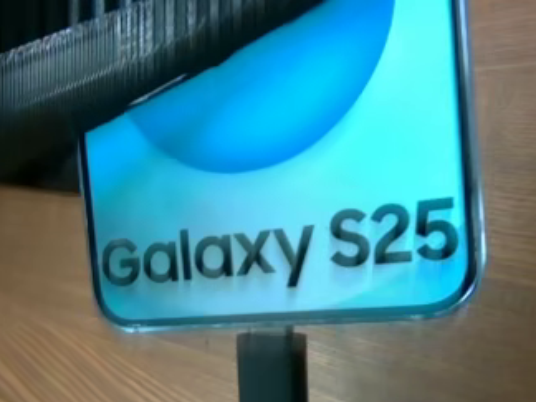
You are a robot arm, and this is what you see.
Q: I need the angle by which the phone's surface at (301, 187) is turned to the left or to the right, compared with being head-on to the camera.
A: Left by 19°
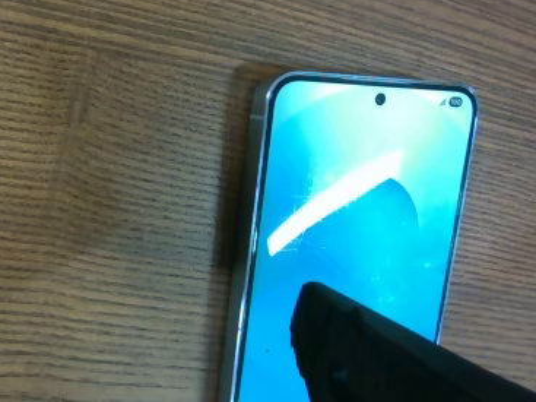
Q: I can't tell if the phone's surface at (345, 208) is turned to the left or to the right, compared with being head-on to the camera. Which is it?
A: Right
